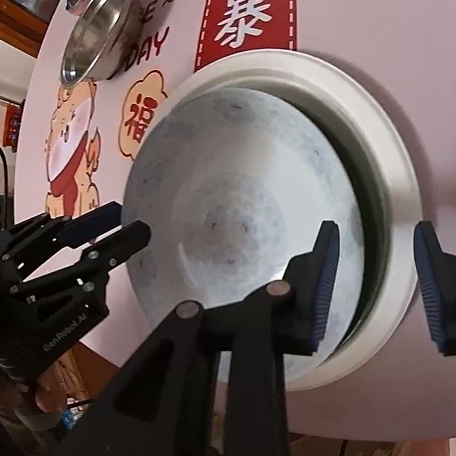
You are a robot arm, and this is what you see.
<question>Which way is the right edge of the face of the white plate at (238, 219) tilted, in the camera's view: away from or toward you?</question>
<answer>Toward</answer>
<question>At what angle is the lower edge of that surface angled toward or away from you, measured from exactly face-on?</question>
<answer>Away by 4 degrees</answer>
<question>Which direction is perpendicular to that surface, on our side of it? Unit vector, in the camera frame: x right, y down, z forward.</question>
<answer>x=-0.60, y=0.08, z=-0.79</answer>
